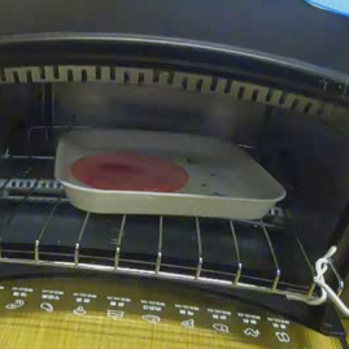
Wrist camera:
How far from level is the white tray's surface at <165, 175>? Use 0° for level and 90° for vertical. 8°
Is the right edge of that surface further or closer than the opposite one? further
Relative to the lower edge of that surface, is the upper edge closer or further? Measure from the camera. further
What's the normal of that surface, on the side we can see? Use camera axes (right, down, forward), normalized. [0.11, -0.89, -0.44]
